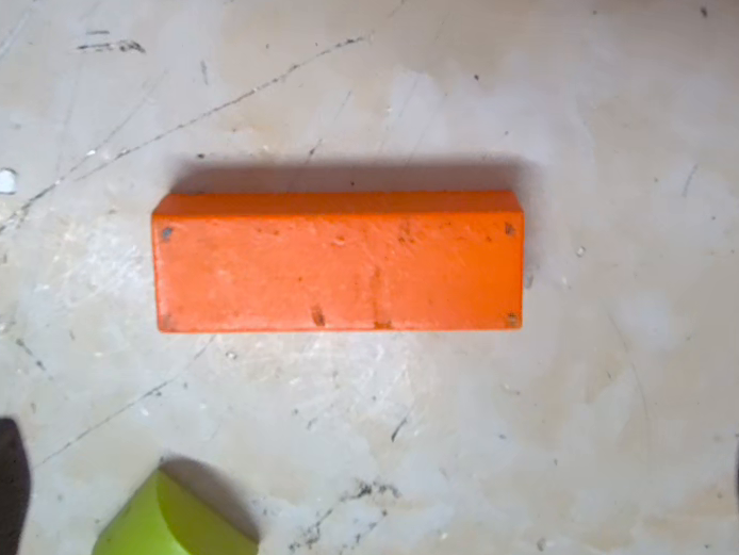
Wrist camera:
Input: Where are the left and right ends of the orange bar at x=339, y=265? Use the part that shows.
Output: x=149, y=265 and x=527, y=264
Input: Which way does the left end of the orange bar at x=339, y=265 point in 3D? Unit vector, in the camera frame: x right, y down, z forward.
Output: (-1.00, 0.01, -0.04)
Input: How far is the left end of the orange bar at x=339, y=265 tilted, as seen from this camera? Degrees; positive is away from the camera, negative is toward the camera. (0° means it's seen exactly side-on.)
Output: 0
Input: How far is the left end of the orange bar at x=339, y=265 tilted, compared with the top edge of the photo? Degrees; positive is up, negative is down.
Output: 0
